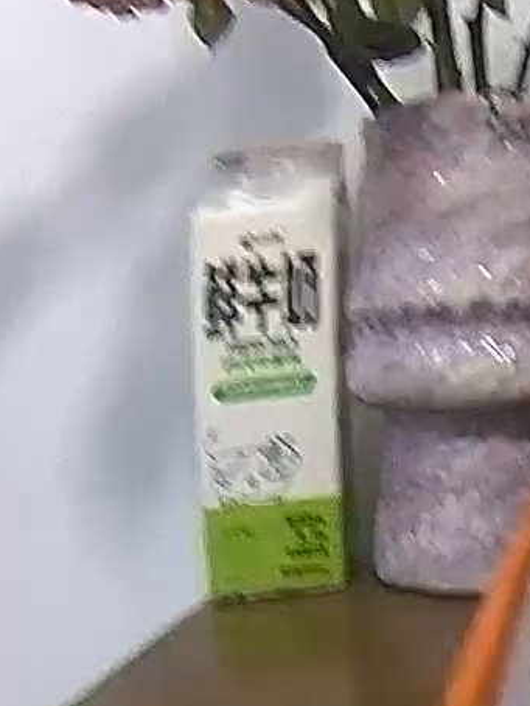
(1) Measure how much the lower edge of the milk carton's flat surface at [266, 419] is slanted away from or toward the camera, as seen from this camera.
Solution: Away from the camera by 6 degrees.
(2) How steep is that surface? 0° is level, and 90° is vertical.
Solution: 89 degrees.
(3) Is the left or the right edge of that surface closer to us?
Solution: The right edge.
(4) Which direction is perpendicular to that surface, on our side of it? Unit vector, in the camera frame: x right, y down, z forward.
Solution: [-0.21, 0.05, -0.98]
